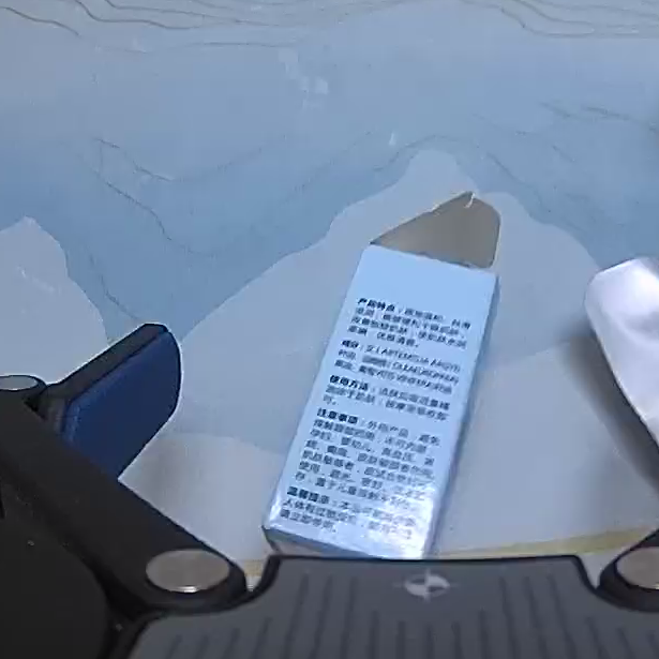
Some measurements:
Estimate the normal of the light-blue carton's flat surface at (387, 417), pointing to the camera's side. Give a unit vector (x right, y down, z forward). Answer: x=-0.04, y=-0.48, z=-0.88
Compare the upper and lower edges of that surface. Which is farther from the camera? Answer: the upper edge
